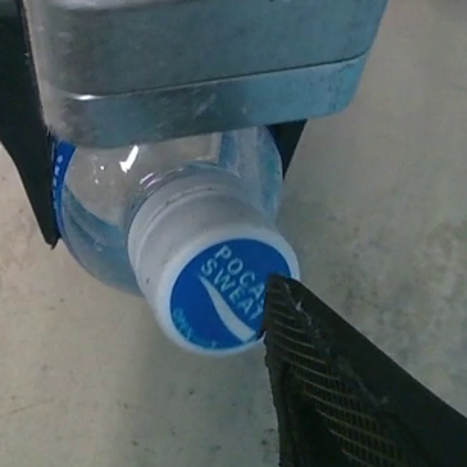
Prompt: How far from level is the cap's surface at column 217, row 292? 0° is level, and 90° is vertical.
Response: 25 degrees

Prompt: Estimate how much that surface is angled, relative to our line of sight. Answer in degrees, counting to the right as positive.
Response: 22

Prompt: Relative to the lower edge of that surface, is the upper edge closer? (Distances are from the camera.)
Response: yes

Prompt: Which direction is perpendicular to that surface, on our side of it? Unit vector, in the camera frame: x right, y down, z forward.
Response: x=0.35, y=0.46, z=-0.82

